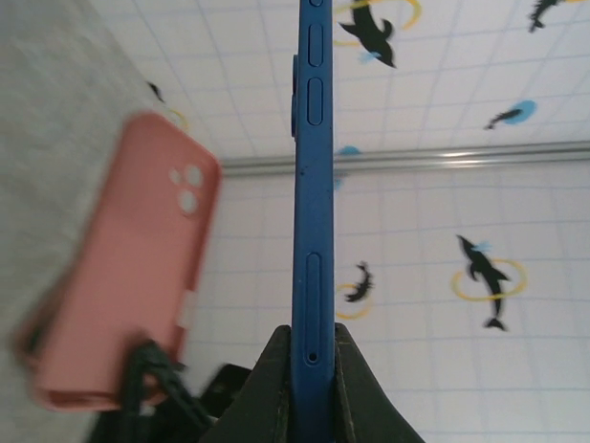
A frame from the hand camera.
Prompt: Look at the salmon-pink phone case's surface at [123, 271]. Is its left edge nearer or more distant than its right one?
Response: Nearer

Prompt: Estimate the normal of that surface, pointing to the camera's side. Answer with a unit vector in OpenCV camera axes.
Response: (0.85, 0.02, -0.53)

